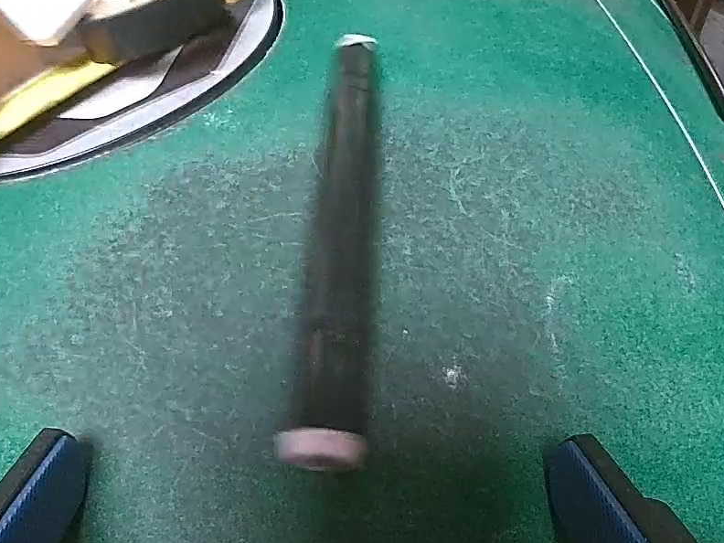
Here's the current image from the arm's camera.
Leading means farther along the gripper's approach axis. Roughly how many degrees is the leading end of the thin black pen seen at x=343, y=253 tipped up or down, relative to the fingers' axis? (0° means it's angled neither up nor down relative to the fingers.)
up by 41 deg
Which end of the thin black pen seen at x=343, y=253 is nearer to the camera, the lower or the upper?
the lower end
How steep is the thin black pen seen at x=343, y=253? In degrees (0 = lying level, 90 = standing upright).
0 deg
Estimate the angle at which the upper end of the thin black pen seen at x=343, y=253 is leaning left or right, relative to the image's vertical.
right by 4 deg
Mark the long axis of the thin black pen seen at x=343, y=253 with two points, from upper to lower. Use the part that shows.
x=358, y=34 and x=325, y=472
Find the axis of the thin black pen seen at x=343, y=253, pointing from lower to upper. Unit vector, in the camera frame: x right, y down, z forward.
(0.04, -0.81, 0.59)
